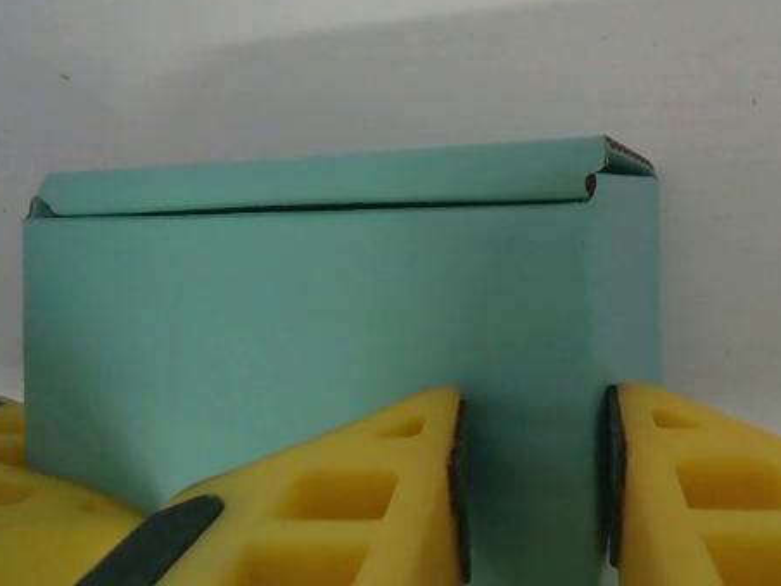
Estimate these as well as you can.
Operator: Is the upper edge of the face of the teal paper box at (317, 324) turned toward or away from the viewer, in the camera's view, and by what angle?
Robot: 10 deg toward.
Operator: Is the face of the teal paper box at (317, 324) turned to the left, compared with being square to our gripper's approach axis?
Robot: Yes.
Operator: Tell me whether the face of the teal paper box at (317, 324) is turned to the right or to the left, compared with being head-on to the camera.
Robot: Left.
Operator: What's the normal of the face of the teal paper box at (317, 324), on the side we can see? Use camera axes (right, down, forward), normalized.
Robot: x=-0.54, y=0.11, z=-0.83
